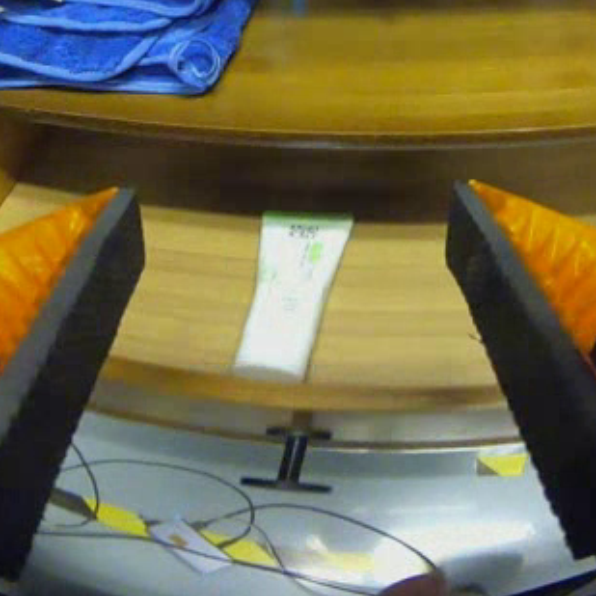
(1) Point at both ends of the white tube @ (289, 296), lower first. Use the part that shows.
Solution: (266, 379) and (310, 210)
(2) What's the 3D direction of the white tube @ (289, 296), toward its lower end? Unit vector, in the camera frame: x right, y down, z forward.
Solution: x=-0.18, y=0.90, z=-0.39
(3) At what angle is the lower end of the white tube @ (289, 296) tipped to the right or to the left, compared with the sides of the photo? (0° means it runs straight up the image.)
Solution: 14° left.
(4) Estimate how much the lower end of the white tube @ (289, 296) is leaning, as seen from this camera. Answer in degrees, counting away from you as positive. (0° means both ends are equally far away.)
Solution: -23
